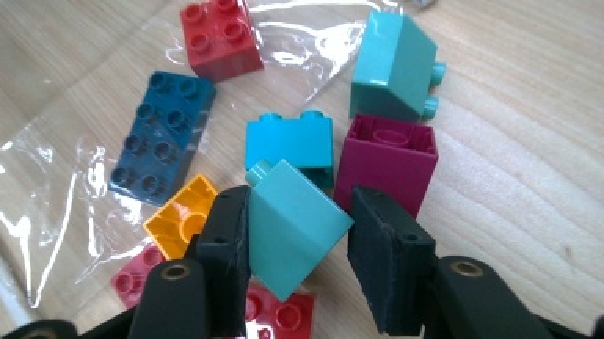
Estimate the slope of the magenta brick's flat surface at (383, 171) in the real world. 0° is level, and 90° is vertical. 36 degrees
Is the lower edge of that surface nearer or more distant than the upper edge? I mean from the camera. more distant
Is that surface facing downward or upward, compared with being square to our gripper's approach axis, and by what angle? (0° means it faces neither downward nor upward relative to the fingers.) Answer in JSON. {"direction": "down", "degrees": 6}
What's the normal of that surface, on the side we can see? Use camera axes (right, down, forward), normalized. (-0.21, 0.32, -0.92)
